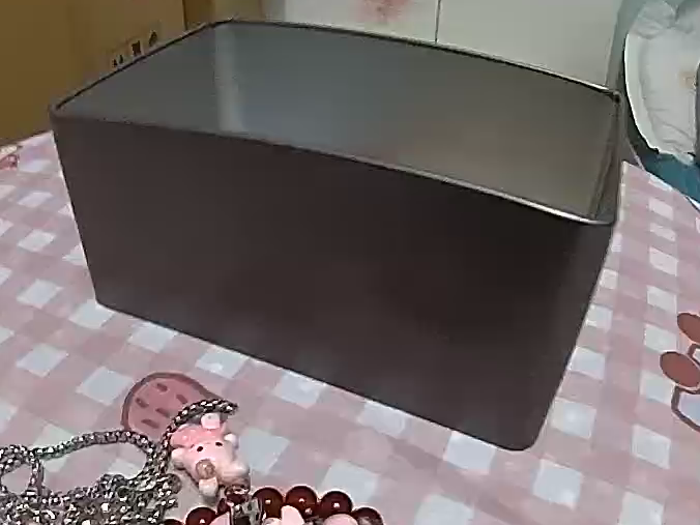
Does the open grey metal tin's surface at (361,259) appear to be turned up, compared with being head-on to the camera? Nope
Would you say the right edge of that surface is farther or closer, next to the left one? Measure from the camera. Closer
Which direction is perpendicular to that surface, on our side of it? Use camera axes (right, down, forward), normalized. x=-0.38, y=0.52, z=-0.77
